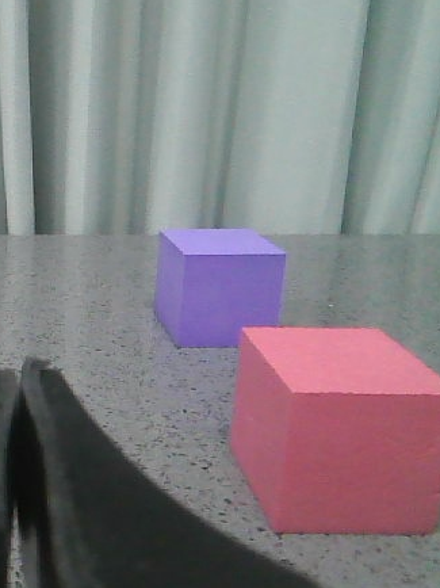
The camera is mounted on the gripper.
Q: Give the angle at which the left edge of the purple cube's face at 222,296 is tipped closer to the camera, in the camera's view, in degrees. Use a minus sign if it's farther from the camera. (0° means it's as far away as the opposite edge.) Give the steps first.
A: Normal (right, down, forward): [0.29, 0.35, -0.89]
Result: 19
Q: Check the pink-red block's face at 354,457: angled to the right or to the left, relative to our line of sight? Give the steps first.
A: Normal (right, down, forward): [0.23, 0.35, -0.91]
Result: To the right.
